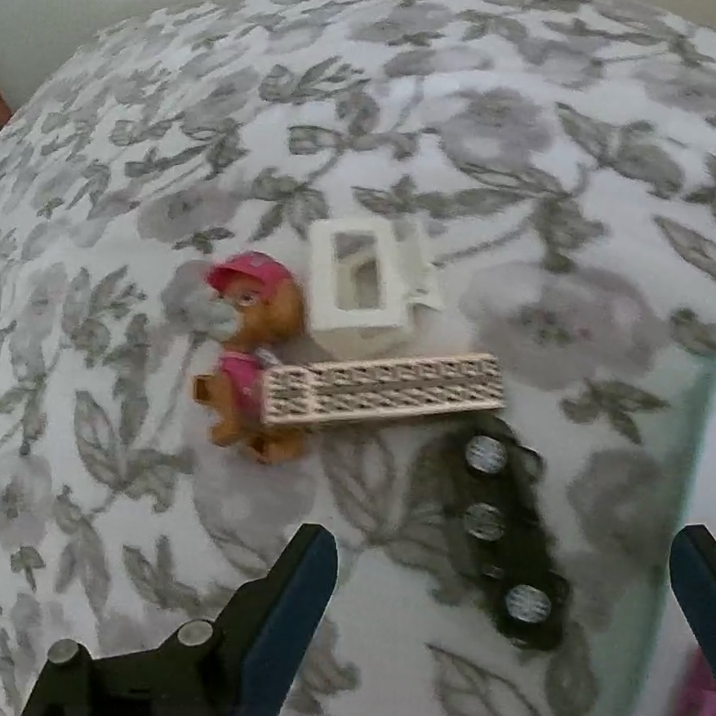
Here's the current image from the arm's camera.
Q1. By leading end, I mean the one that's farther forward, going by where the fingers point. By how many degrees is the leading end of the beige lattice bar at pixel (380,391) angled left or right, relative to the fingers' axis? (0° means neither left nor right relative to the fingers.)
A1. 71° right

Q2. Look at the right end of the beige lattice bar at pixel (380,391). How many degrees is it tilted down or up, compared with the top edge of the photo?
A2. 5° up

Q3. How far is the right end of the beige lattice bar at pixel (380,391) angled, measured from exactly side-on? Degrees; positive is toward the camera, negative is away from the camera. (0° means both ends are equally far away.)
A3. -6

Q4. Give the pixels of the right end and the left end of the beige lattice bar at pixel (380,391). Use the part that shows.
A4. (502,381) and (259,402)

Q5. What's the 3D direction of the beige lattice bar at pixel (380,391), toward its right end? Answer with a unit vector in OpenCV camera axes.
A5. x=1.00, y=-0.07, z=0.05

